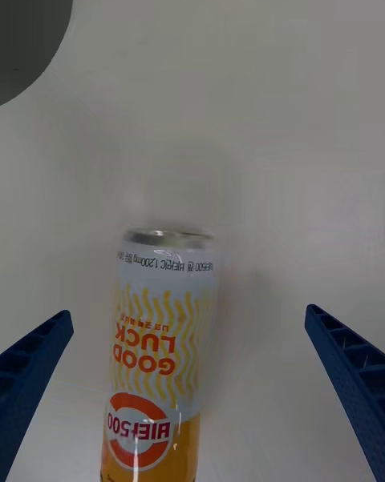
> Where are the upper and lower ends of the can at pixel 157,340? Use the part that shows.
164,230 and 148,481
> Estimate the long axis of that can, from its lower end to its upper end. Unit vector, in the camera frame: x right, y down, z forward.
x=0.07, y=-0.99, z=-0.09
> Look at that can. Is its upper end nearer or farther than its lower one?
nearer
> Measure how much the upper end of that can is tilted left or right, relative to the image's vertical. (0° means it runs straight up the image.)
right by 4°
